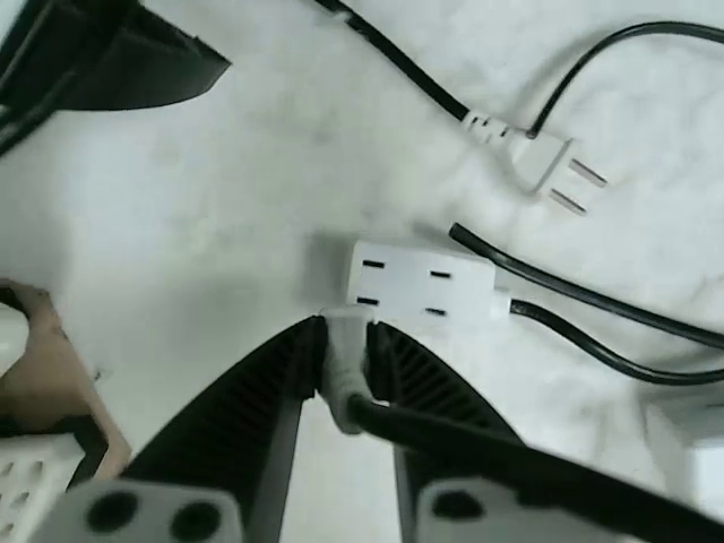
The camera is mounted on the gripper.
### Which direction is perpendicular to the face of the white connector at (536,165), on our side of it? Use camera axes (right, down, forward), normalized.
x=-0.11, y=0.02, z=-0.99

